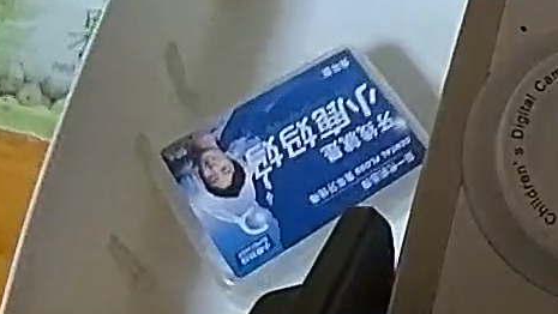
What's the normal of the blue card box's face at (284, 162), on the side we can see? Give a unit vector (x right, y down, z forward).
x=-0.05, y=-0.43, z=-0.90
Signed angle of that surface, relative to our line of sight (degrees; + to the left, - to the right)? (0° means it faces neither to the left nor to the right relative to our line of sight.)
3
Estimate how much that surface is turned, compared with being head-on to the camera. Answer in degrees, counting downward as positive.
-25
